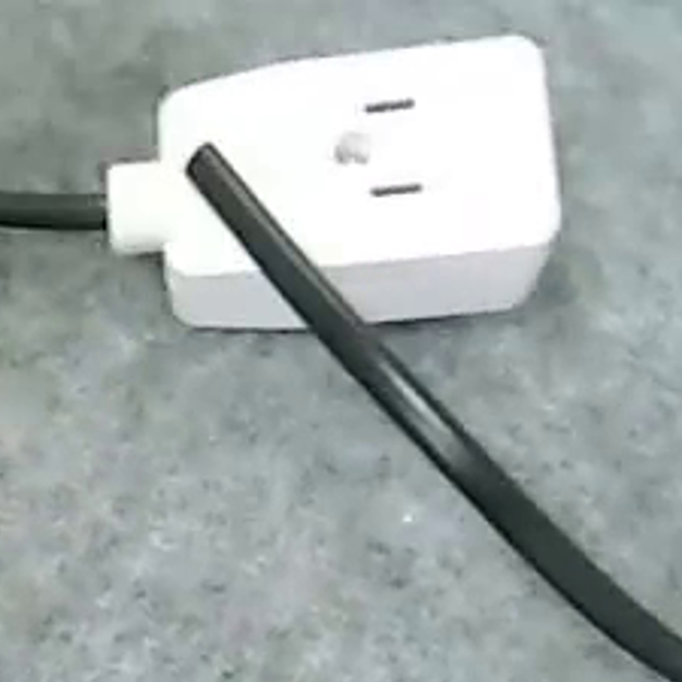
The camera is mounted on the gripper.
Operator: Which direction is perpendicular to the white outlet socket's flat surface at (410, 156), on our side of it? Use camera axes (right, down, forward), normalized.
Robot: x=0.07, y=-0.44, z=-0.90
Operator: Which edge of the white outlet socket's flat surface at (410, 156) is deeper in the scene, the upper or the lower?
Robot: Upper.
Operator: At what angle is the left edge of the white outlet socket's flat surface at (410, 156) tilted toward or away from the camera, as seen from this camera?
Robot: 7° toward.
